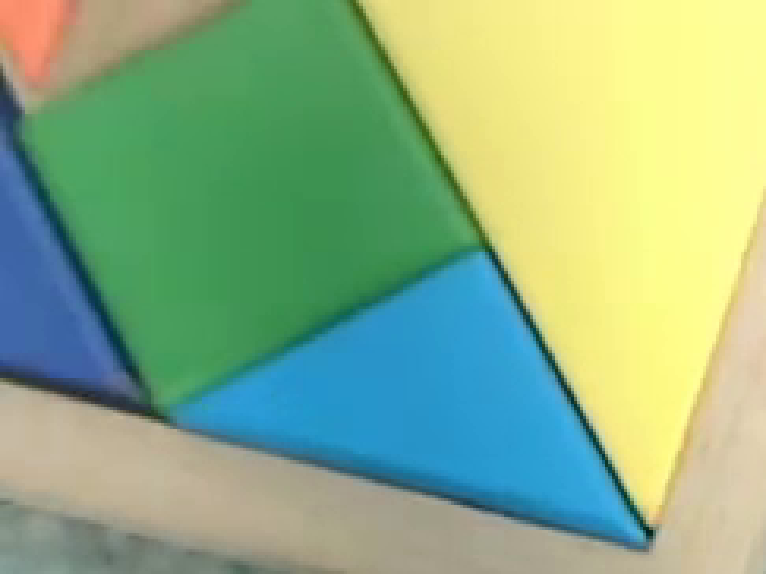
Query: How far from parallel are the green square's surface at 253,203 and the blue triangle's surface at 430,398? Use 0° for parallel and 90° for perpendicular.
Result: 1°
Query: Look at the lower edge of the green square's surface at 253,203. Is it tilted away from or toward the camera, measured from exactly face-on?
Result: Toward the camera
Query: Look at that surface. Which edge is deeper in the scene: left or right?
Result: The left edge
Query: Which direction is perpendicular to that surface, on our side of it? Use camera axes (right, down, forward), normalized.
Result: x=-0.33, y=-0.44, z=-0.83
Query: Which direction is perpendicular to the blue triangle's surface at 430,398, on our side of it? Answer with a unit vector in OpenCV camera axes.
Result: x=-0.33, y=-0.44, z=-0.84
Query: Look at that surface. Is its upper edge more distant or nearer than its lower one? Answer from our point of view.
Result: More distant
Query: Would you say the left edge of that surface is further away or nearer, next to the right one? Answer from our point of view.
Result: Further away
